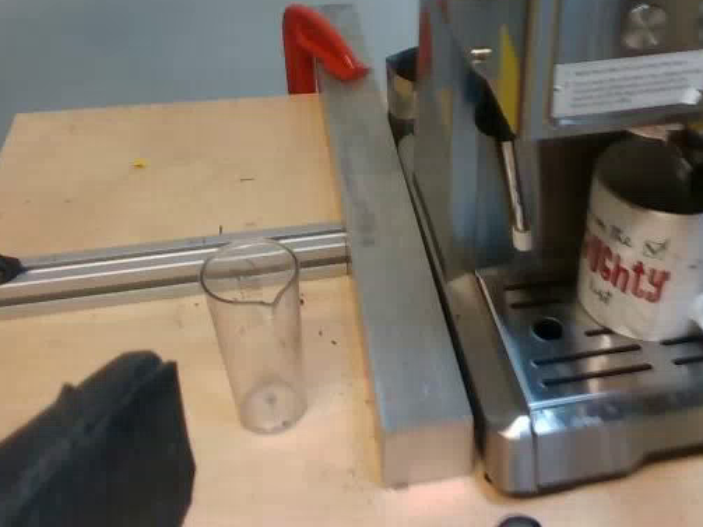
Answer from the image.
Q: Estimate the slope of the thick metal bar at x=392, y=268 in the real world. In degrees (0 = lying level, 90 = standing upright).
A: 0°
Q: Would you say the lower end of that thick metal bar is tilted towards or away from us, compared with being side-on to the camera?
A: towards us
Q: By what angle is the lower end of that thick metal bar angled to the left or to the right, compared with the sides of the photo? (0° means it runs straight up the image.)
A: 13° to the right
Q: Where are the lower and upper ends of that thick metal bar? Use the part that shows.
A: x=439, y=480 and x=346, y=62
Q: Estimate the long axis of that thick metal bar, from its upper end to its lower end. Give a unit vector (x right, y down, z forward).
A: [0.11, 0.65, -0.75]
